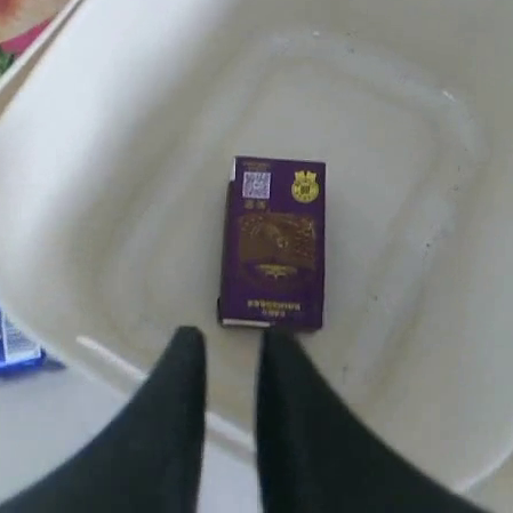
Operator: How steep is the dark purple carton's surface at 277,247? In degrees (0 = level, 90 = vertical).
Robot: 2°.
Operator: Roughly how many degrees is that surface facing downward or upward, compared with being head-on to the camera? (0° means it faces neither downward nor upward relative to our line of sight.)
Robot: Up by 11°.
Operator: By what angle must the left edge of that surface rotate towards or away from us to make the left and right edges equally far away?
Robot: Turn it away from us by 3°.
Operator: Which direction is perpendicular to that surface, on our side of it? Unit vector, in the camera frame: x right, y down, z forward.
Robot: (0.02, -0.17, -0.99)
